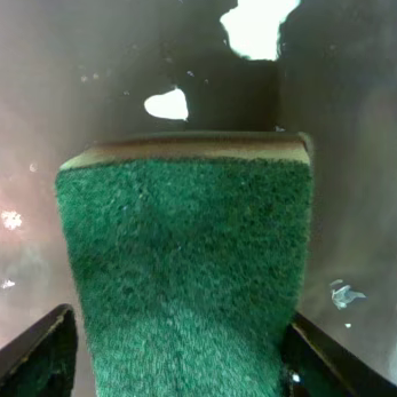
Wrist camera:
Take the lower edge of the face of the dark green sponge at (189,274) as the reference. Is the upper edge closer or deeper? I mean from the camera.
closer
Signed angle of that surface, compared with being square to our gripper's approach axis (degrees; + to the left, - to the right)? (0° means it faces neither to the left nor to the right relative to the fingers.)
7
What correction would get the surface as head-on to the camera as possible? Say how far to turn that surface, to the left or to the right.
turn it 5 deg to the right
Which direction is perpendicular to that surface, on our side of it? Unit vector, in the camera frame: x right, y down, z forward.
[-0.05, 0.28, -0.96]
